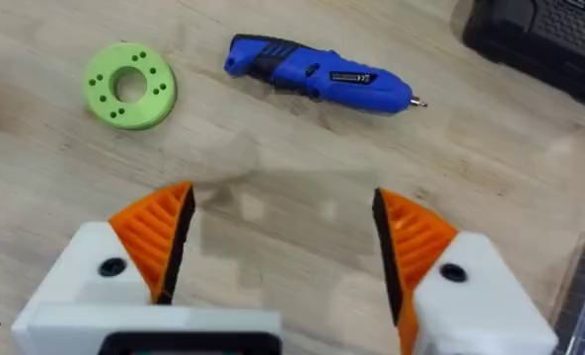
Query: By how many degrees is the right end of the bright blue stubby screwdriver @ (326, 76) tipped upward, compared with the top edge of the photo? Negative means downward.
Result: -17
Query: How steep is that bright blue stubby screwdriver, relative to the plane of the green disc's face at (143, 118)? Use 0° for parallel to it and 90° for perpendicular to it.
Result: 3 degrees.
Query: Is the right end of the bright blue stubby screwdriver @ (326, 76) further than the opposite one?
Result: Yes.
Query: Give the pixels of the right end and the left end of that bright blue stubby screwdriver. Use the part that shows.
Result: (426, 107) and (228, 46)
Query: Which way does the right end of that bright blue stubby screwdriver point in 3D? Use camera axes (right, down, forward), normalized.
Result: x=0.95, y=0.27, z=0.12
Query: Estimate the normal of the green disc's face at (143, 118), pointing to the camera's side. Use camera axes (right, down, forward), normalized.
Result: x=0.18, y=-0.03, z=-0.98
